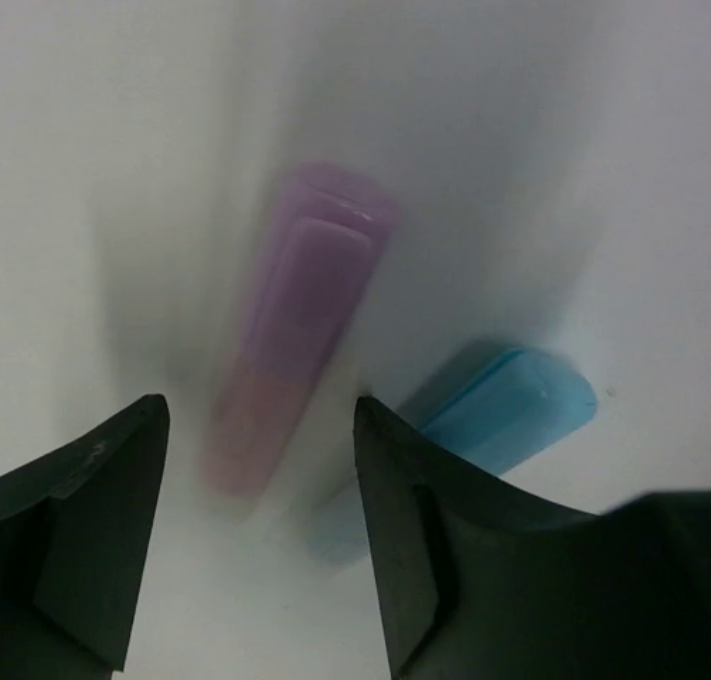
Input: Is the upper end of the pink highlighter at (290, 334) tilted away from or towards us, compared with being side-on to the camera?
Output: Towards us
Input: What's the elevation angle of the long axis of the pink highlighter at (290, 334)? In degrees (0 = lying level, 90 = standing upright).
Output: 0°
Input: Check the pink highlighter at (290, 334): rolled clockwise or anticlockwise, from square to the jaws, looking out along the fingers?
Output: Clockwise
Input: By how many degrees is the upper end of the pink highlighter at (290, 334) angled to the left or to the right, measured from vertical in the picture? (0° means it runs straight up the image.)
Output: To the right by 21°
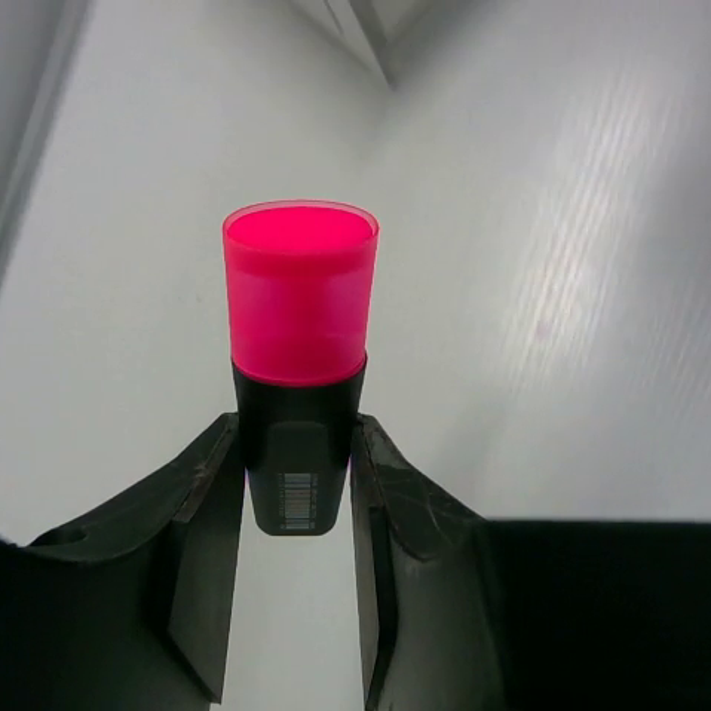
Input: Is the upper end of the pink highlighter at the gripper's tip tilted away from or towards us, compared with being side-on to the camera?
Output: Towards us
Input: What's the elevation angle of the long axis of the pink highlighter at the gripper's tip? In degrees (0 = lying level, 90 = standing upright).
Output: 44°
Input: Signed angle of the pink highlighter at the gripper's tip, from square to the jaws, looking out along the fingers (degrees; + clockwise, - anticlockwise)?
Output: 4
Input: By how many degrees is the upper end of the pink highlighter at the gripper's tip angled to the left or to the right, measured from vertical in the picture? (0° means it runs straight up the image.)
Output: To the right by 2°
